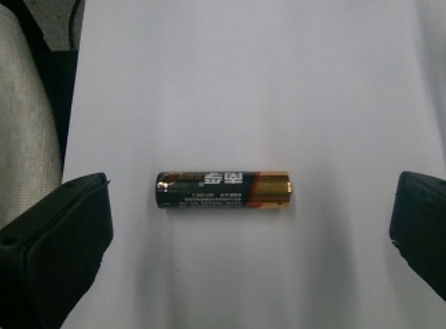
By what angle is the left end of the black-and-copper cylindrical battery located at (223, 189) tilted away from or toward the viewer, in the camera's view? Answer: away by 3 degrees
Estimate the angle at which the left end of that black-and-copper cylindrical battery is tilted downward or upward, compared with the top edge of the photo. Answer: down by 1 degree
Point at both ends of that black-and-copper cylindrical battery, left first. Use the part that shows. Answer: (155, 191) and (291, 188)
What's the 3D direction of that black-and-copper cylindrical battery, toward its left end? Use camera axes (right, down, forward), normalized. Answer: x=-1.00, y=0.02, z=0.04
